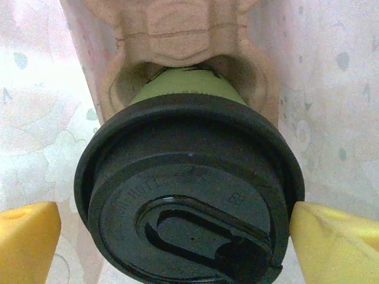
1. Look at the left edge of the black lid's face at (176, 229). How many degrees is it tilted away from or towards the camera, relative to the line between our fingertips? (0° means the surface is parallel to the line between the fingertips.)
3° away from the camera
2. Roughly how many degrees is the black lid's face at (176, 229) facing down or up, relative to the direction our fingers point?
0°
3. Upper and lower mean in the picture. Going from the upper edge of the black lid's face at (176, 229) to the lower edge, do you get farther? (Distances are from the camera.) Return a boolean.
true
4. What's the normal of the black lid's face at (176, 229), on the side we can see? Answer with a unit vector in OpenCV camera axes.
(-0.01, 0.52, -0.85)
